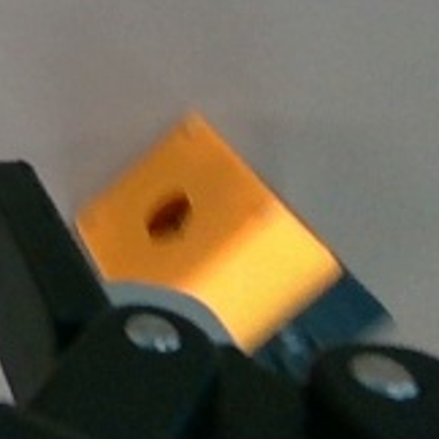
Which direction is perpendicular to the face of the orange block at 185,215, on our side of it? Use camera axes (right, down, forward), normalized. (-0.56, -0.55, -0.62)
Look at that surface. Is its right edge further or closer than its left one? closer
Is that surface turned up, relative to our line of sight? yes
